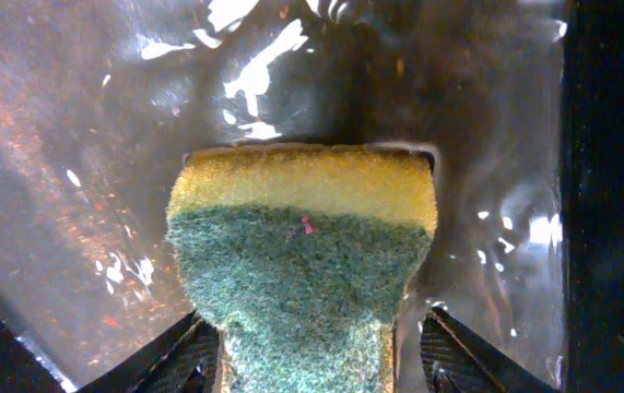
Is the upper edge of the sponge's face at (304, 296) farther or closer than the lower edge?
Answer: closer
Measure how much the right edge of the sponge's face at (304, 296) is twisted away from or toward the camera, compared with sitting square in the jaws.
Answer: toward the camera by 2°
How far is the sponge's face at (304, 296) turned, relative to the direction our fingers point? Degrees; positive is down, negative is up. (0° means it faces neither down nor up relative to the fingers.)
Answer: 4
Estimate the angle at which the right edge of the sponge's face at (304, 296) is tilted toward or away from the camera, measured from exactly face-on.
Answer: toward the camera by 7°
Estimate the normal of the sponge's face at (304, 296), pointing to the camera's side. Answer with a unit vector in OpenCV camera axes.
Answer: (-0.07, 0.48, -0.87)
